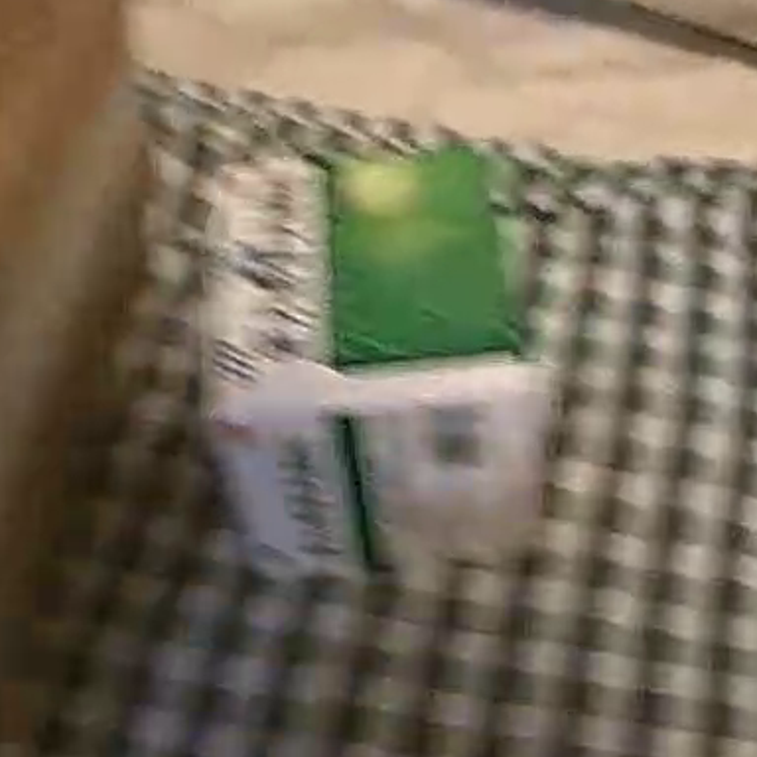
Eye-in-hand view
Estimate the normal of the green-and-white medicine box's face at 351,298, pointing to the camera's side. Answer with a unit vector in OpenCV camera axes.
(-0.06, -0.63, -0.77)
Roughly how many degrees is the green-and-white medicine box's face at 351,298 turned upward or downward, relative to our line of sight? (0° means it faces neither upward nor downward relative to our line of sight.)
upward by 43 degrees
